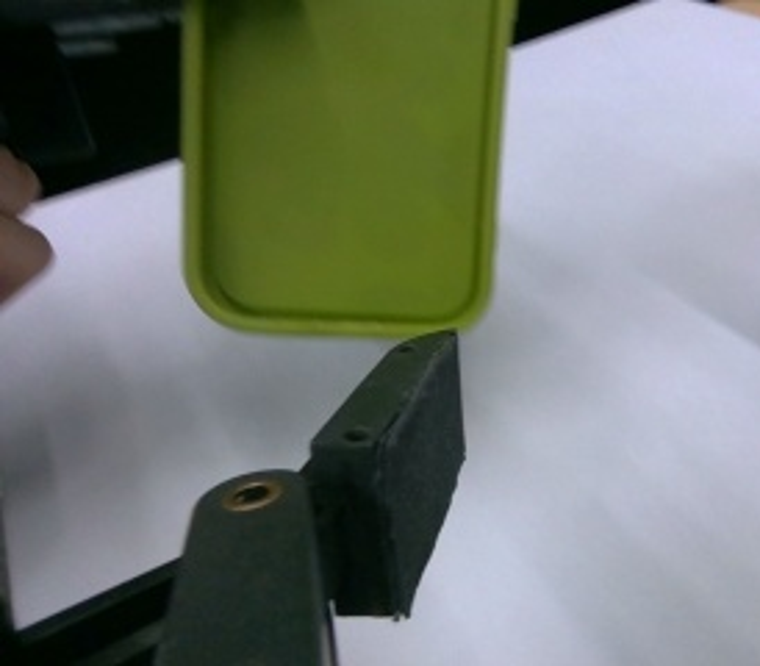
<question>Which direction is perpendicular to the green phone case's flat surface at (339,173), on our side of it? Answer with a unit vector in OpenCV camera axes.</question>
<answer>x=-0.12, y=0.15, z=-0.98</answer>
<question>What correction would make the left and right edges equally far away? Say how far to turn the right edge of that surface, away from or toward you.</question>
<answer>Turn it 10° away from me.</answer>
